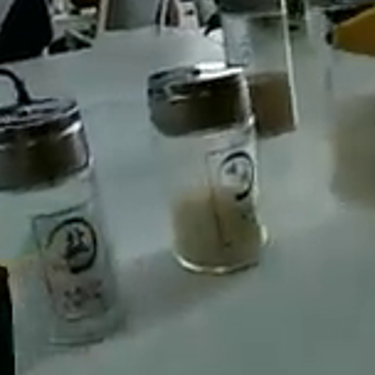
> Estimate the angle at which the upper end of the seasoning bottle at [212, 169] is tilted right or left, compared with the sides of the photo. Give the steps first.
Ends: upper [204, 64]; lower [224, 272]
Result: Left by 6 deg.
